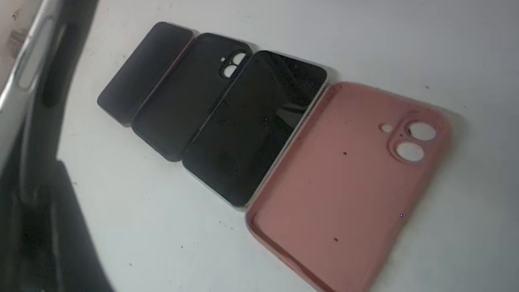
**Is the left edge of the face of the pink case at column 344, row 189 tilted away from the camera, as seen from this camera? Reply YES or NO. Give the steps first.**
Normal (right, down, forward): (-0.26, -0.48, -0.84)
Result: YES

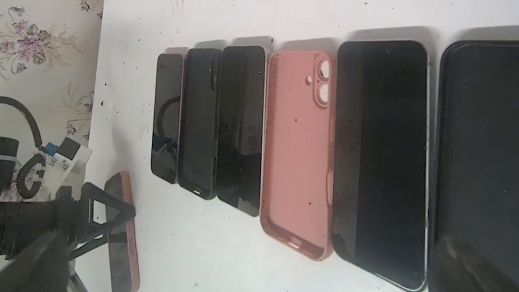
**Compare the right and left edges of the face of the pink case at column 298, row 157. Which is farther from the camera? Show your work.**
Normal (right, down, forward): (-0.73, 0.05, -0.69)
Result: Left

